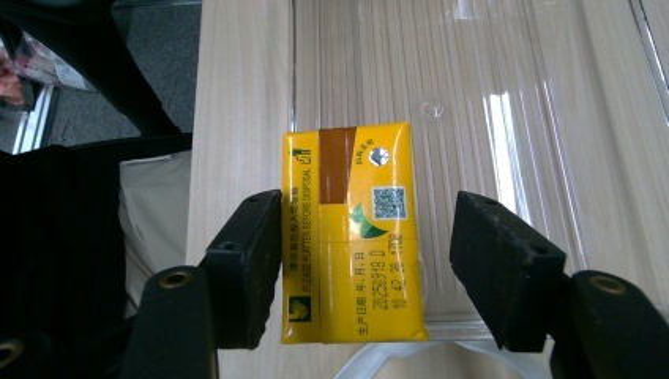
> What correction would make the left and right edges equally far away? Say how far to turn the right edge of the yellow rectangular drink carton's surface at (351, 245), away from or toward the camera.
turn it 4° away from the camera
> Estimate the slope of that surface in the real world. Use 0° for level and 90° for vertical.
2°
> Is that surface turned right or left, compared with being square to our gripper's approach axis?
left
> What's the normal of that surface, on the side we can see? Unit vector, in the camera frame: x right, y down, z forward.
[-0.12, -0.25, -0.96]
